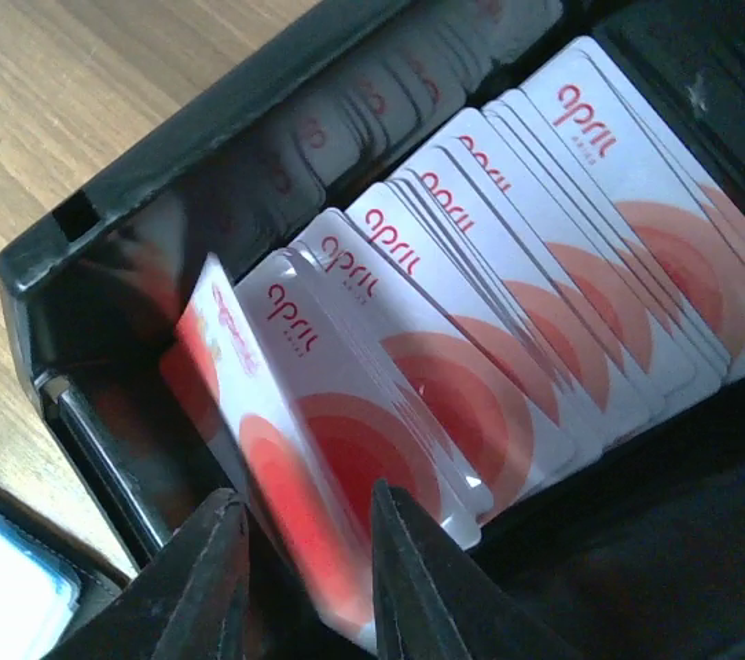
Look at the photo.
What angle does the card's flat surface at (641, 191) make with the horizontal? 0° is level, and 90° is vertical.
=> 6°.
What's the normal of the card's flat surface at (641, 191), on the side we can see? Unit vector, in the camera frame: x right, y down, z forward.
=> (-0.14, 0.02, -0.99)
